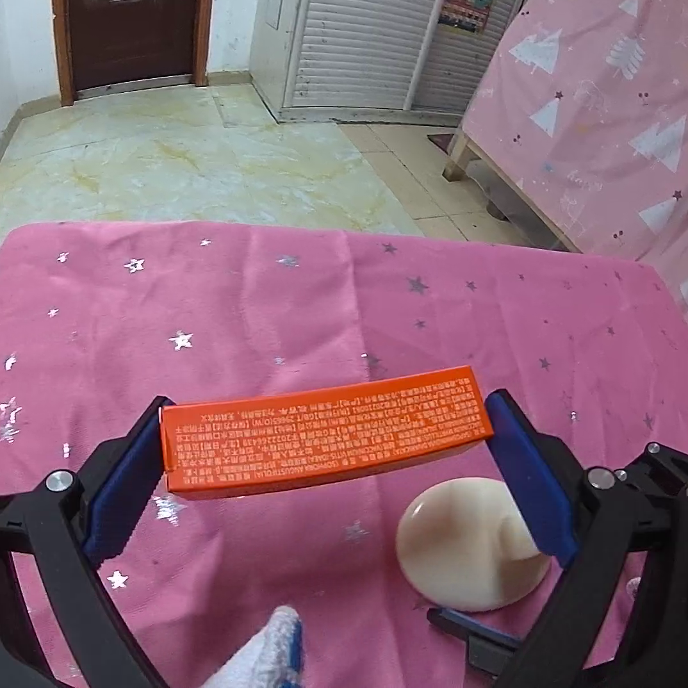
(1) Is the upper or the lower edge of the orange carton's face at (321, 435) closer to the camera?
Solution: lower
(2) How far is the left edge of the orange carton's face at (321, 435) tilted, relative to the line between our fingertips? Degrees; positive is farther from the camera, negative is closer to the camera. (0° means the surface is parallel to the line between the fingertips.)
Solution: -6
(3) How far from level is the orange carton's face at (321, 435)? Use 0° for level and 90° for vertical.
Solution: 5°
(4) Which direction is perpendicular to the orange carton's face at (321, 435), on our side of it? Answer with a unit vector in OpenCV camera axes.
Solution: x=0.14, y=-0.48, z=-0.86
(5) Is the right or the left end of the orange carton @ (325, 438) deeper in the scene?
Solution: right
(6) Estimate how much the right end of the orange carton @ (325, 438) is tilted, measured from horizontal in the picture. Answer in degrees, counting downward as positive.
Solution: -10
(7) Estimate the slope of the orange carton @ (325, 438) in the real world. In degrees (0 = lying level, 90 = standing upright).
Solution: 5°
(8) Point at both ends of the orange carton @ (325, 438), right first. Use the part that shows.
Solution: (485, 400) and (163, 459)
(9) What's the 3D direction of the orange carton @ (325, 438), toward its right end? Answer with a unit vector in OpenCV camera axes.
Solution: x=0.96, y=-0.14, z=0.24
